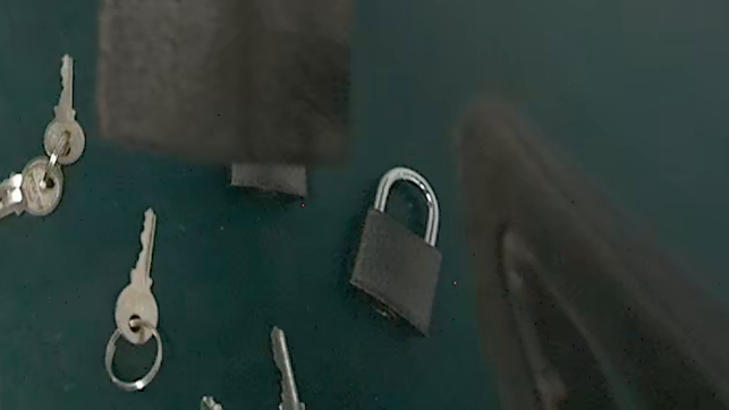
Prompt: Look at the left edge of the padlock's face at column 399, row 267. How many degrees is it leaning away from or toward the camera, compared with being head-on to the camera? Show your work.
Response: Normal (right, down, forward): [0.42, -0.21, -0.88]
Result: 27 degrees toward

